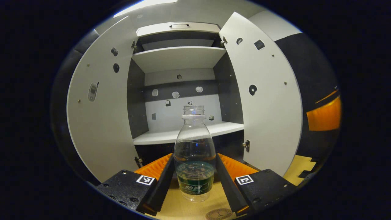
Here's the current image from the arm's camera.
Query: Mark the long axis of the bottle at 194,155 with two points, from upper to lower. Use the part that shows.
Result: 194,105 and 194,202
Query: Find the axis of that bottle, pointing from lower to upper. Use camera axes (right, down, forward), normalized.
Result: x=-0.01, y=-0.97, z=0.23
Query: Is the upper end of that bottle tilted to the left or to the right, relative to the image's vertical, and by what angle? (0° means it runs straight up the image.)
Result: 0°
